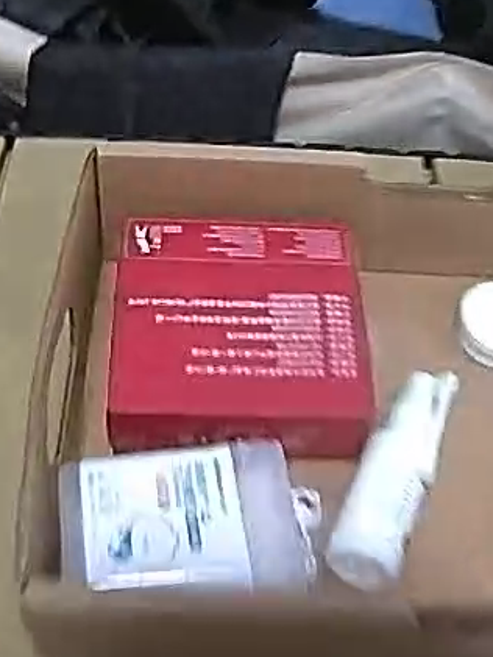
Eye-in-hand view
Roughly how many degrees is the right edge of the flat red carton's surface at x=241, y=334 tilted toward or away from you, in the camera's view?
5 degrees away.
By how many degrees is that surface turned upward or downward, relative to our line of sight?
37 degrees up.
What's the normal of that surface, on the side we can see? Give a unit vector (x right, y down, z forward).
[0.08, -0.61, -0.79]
